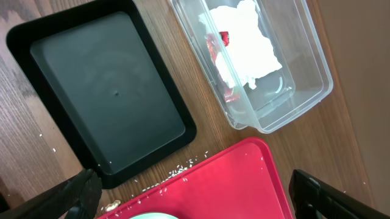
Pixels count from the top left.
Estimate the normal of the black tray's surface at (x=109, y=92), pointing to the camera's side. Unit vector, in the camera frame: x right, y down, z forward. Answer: [0.32, 0.01, -0.95]
